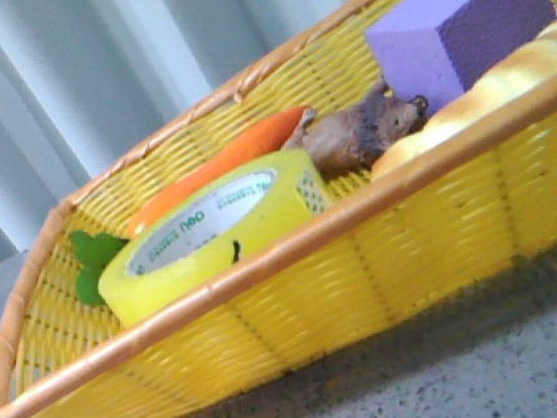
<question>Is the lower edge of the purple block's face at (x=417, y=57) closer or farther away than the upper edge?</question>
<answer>farther away</answer>
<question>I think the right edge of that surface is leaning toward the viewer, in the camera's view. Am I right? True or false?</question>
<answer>true</answer>
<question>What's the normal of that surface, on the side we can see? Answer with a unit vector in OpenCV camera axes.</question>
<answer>(-0.77, 0.57, -0.28)</answer>
